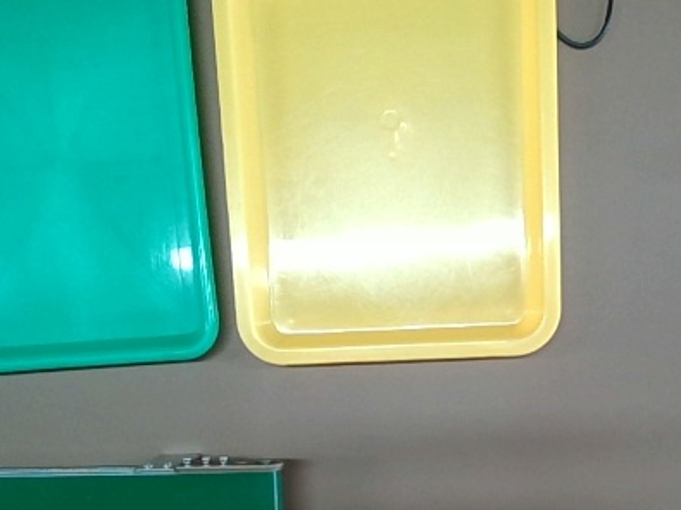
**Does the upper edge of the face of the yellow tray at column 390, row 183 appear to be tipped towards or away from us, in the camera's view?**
Away.

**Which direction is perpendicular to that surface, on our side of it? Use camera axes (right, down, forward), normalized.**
(-0.12, -0.09, -0.99)

